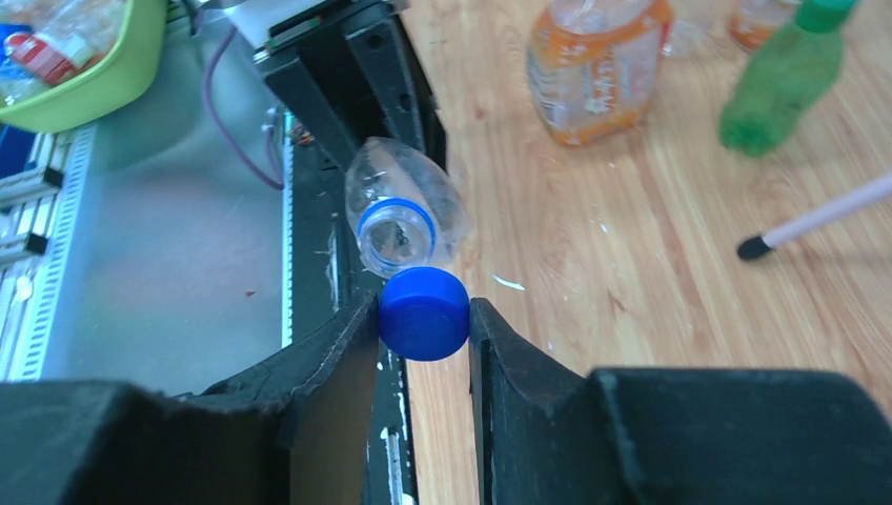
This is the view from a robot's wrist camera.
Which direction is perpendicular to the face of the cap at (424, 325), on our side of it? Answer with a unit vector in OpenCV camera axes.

[0.01, 0.46, -0.89]

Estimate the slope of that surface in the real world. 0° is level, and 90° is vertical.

51°

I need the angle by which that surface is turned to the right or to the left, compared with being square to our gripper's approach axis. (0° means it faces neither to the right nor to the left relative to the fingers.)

0°

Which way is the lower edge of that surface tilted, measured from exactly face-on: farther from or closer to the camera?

farther

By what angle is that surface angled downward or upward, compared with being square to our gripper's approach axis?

23° up

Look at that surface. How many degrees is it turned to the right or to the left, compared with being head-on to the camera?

3° left

